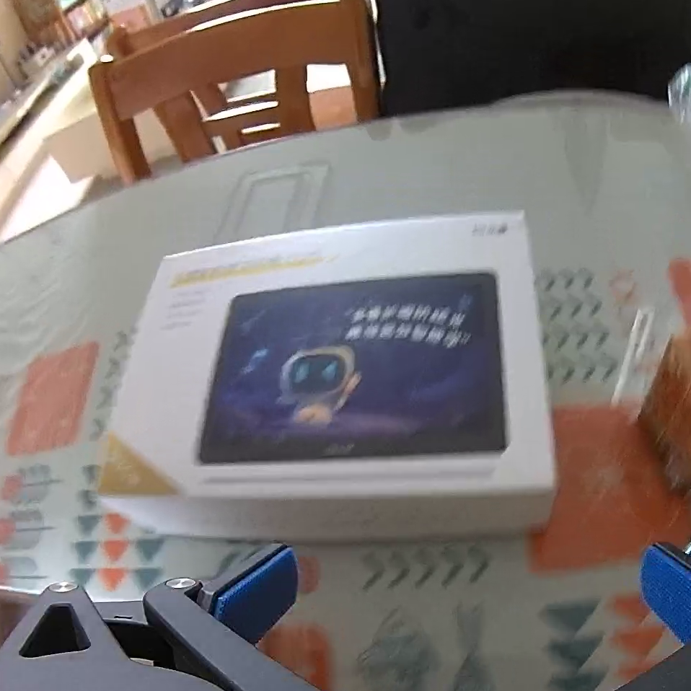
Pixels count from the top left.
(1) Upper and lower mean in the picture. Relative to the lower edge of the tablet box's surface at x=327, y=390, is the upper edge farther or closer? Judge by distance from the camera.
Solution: Farther
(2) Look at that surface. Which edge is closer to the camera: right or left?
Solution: The right edge
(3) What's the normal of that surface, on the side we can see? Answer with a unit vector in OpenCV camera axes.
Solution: [-0.26, -0.55, -0.79]
